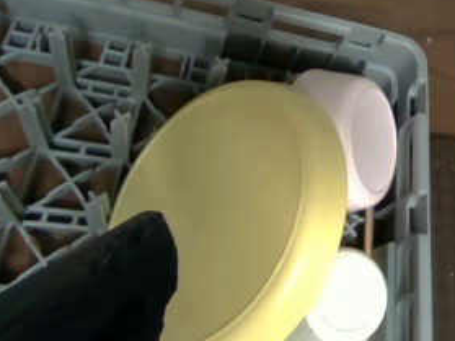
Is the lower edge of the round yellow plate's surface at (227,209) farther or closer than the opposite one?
closer
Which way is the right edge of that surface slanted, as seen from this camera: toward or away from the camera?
toward
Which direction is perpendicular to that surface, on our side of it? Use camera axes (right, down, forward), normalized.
[-0.67, -0.31, -0.67]
